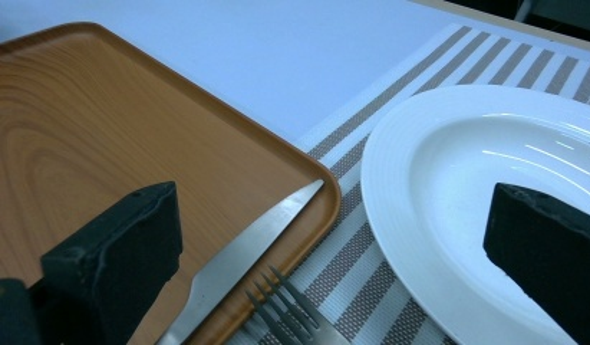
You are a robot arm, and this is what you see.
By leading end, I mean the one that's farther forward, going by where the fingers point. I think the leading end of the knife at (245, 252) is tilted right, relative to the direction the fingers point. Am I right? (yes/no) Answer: yes
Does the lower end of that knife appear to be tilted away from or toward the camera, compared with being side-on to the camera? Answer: toward
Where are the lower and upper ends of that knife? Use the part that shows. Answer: (158, 343) and (316, 176)
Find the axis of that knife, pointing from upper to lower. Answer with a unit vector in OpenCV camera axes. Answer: x=-0.62, y=0.61, z=-0.49
